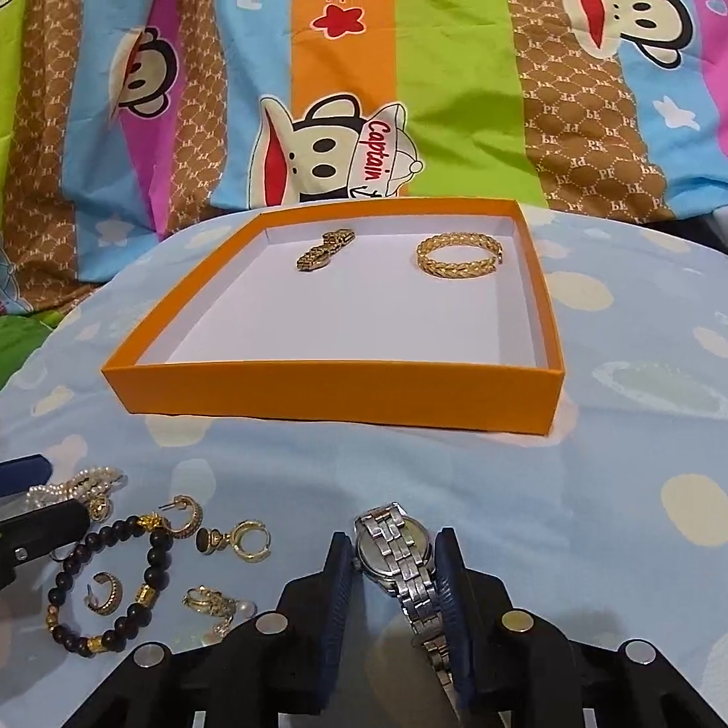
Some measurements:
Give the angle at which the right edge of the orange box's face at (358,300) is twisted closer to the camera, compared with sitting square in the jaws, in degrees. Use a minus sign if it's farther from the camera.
6

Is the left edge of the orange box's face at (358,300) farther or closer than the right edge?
Farther

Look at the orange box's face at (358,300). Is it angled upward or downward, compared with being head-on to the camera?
Up

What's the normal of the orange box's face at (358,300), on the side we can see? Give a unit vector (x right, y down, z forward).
x=-0.16, y=-0.76, z=-0.63

